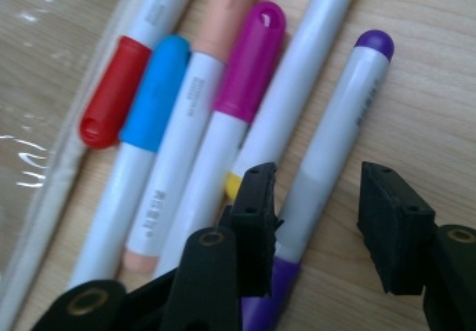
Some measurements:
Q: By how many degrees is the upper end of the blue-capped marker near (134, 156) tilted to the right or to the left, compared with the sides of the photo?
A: right by 19 degrees
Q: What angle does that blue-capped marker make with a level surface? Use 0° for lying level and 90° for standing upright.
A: 1 degree
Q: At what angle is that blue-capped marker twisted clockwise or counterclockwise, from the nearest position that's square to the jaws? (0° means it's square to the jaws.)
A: CW by 20 degrees
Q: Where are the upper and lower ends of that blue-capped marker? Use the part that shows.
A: (177, 35) and (89, 289)
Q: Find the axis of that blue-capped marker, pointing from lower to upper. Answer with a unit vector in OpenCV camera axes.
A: [0.33, -0.94, -0.06]
